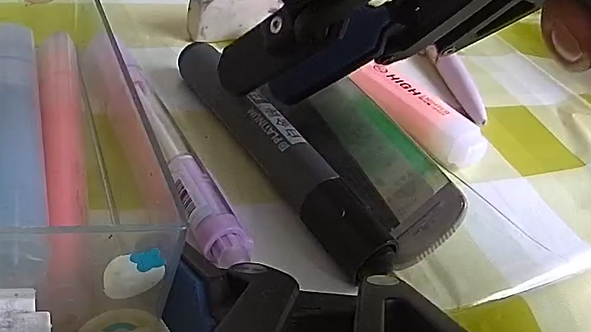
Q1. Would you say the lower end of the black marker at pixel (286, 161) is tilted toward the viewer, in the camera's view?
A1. Yes.

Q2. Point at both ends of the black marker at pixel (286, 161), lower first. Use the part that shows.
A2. (387, 272) and (178, 55)

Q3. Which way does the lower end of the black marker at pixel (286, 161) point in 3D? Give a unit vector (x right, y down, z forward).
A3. (0.59, 0.59, -0.55)

